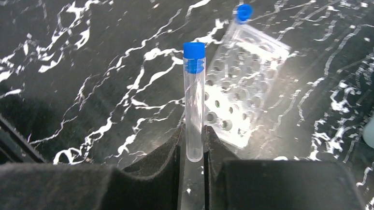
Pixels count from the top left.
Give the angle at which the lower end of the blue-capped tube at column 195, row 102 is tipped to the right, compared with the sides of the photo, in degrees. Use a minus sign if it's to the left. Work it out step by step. Ends: lower column 194, row 161; upper column 196, row 42
Result: -1
